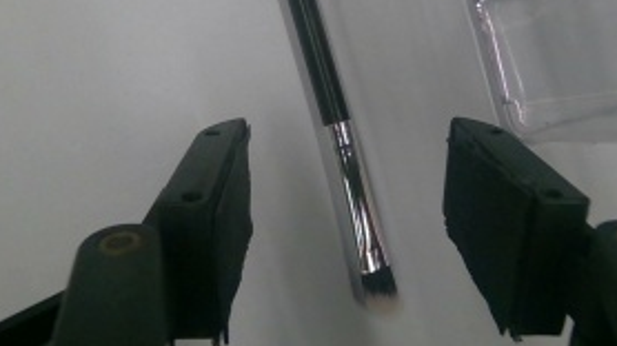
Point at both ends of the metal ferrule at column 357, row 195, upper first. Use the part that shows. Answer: column 340, row 121 and column 376, row 272
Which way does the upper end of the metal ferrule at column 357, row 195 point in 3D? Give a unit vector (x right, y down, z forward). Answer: (-0.23, -0.97, -0.08)
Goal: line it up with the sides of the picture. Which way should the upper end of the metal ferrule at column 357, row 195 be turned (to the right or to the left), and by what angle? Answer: Turn it 13 deg right
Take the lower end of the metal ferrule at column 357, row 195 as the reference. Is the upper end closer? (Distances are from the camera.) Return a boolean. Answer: True
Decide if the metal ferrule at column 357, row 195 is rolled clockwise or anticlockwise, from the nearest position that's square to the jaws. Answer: Anticlockwise
